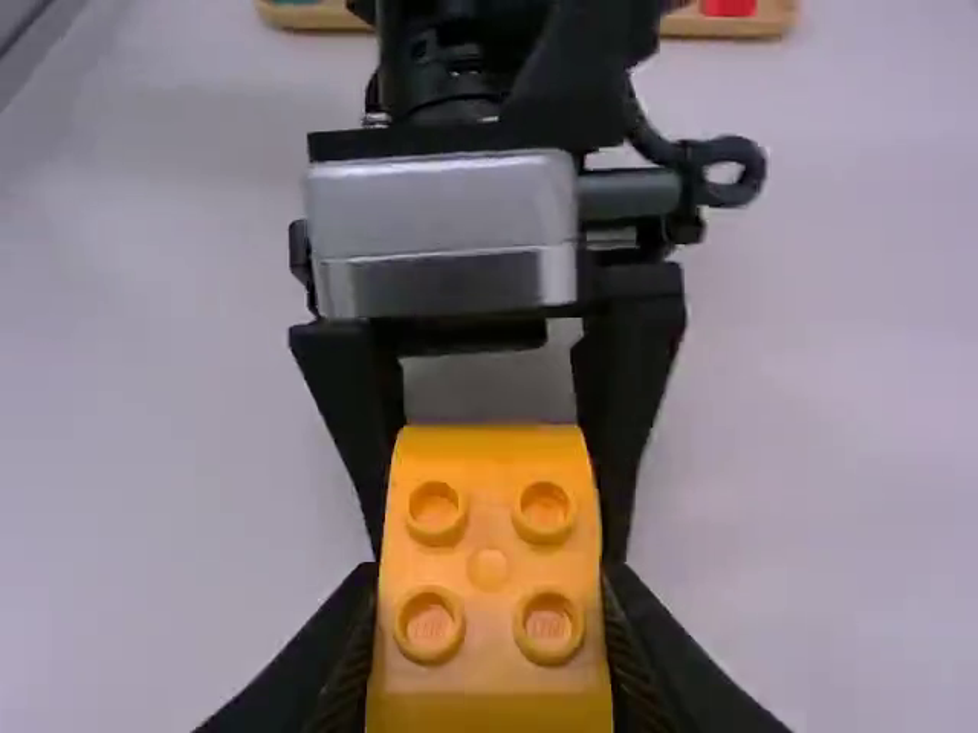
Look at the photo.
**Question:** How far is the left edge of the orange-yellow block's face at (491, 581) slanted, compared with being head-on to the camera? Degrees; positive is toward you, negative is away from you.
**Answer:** 1

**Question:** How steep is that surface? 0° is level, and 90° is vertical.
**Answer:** 3 degrees

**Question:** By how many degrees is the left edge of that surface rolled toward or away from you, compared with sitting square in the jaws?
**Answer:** toward by 2 degrees

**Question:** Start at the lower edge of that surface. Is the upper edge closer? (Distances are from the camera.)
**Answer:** no

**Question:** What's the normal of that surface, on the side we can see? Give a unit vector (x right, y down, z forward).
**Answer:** [0.01, -0.57, -0.82]

